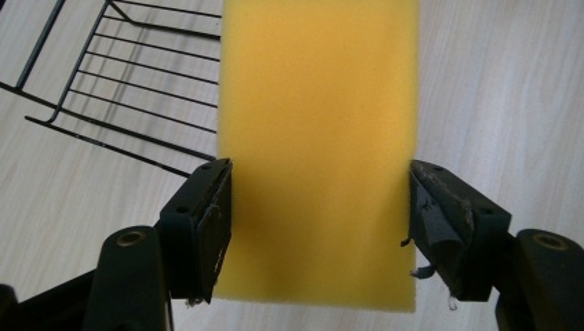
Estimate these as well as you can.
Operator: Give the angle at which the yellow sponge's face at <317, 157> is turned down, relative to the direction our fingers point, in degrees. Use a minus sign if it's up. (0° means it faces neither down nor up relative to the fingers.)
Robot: -21
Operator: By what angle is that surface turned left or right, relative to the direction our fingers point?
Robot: Left by 5°.
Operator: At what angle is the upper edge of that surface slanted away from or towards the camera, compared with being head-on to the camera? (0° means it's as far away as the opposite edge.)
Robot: Away from the camera by 5°.
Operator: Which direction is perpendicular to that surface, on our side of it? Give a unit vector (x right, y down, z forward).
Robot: (-0.08, -0.06, -1.00)
